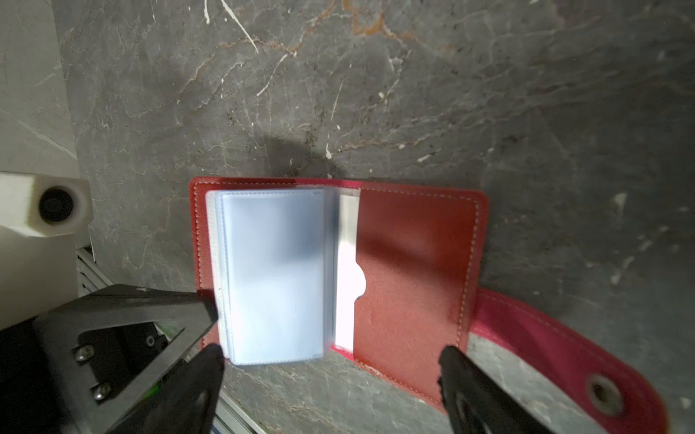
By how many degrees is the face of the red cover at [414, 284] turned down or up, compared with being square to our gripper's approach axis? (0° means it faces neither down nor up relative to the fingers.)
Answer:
up by 16 degrees
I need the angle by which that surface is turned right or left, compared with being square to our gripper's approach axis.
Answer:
left by 34 degrees
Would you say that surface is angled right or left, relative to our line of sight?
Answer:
left
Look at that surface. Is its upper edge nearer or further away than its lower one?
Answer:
nearer
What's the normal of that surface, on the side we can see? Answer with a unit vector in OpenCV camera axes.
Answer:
[-0.49, 0.16, -0.86]
